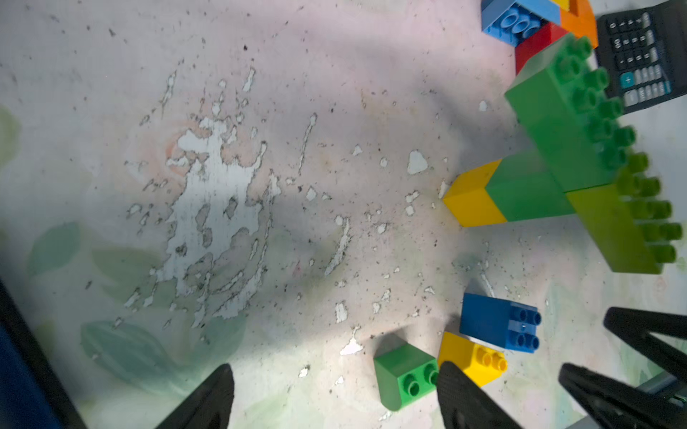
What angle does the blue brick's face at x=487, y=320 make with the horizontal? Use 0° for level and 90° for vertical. 88 degrees
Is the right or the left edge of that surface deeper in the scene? Left
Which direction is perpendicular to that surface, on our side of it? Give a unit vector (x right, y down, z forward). (-0.90, -0.22, -0.39)
